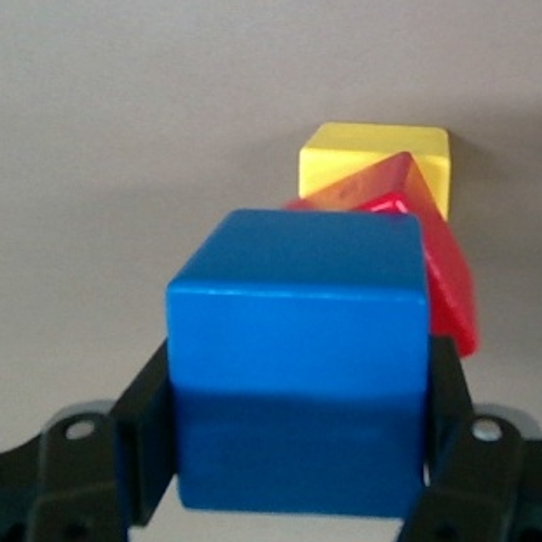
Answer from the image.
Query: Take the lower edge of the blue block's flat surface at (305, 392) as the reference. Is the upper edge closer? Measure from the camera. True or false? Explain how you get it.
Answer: Normal (right, down, forward): (-0.16, 0.35, -0.92)
Result: True.
